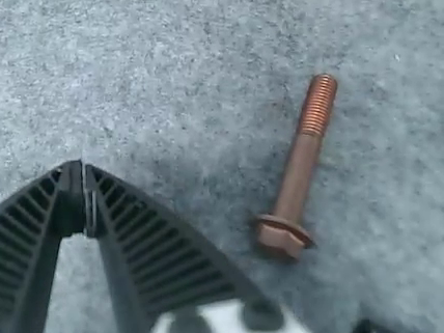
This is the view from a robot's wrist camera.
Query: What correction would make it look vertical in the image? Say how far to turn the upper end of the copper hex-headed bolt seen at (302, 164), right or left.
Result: Turn it left by 16 degrees.
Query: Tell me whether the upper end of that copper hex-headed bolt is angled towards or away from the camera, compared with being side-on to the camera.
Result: Away.
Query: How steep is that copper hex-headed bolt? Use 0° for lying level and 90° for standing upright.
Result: 6 degrees.
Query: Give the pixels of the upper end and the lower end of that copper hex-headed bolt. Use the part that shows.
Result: (327, 74) and (277, 255)
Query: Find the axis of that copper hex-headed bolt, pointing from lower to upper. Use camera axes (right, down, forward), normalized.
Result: (0.32, -0.84, 0.44)
